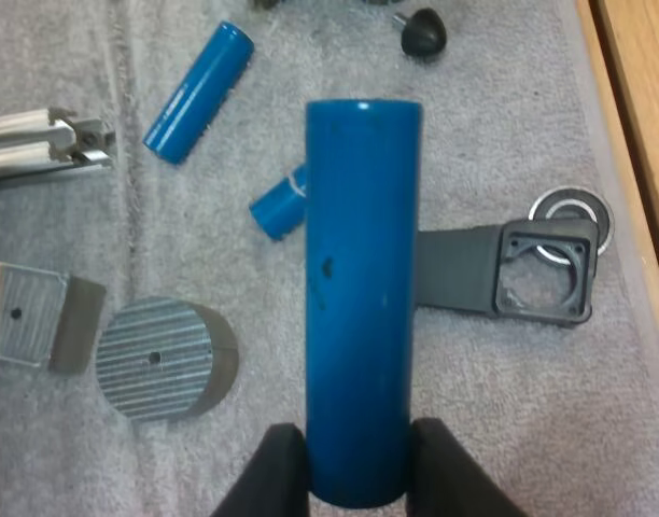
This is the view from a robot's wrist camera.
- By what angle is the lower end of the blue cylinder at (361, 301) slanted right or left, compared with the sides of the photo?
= left by 2 degrees
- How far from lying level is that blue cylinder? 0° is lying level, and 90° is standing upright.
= 20 degrees
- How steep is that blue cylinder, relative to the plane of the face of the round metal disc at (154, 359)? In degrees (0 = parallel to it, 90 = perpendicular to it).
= 18 degrees
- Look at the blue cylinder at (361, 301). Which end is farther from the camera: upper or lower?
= the lower end
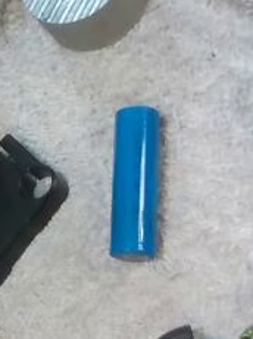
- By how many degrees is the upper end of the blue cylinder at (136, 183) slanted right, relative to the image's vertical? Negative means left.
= 3
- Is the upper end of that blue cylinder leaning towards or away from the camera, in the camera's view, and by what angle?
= away from the camera by 17 degrees
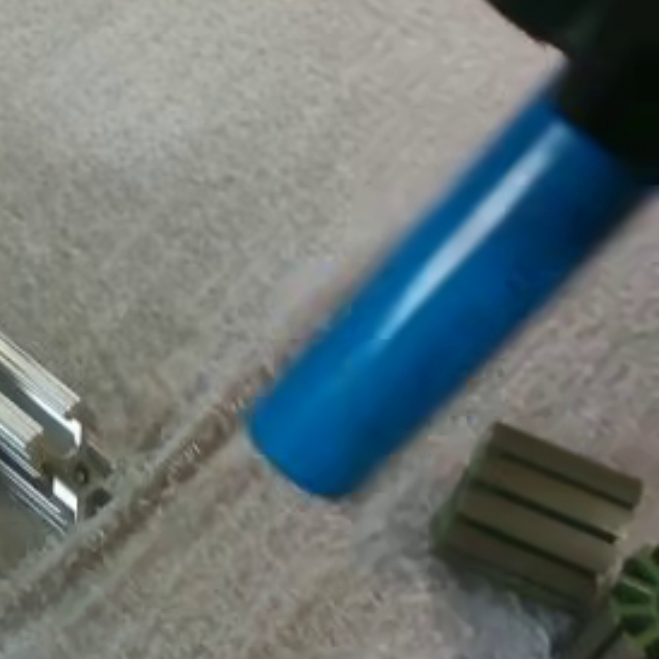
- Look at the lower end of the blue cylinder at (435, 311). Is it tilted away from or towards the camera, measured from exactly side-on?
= away from the camera
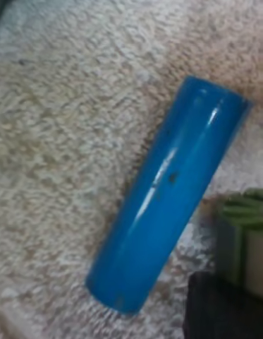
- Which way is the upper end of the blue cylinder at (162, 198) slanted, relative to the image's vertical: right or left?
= right
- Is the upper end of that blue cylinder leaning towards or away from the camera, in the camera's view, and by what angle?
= towards the camera by 11 degrees
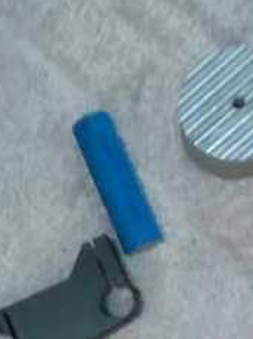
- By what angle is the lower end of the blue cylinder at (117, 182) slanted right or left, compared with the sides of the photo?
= right by 24 degrees
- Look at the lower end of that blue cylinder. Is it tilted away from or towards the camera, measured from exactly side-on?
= towards the camera
